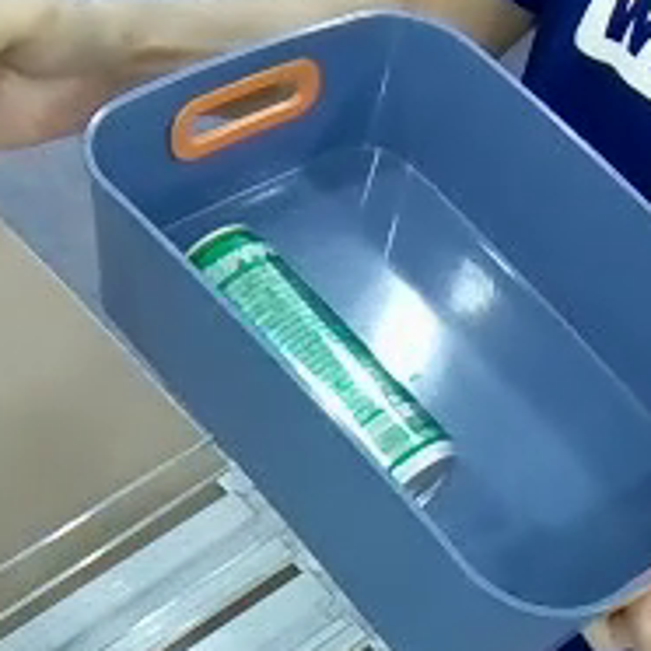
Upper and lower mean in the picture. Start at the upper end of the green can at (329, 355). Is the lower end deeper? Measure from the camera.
no
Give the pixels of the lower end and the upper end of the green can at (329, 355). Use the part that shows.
(446, 482) and (209, 231)
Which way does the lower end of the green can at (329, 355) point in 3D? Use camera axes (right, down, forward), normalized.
x=0.64, y=0.68, z=-0.35
